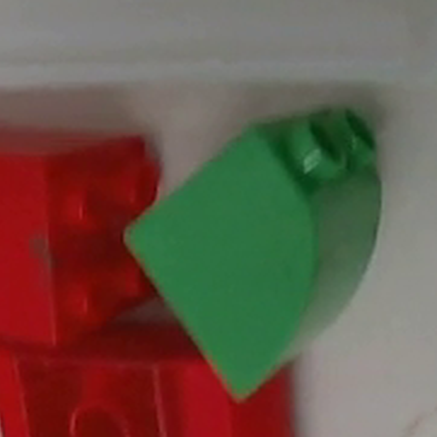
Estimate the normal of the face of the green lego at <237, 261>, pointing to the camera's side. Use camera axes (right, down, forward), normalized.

x=-0.39, y=0.16, z=-0.90

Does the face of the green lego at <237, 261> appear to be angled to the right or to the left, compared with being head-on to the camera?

left

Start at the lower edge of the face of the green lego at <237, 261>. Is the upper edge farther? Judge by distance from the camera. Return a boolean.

false

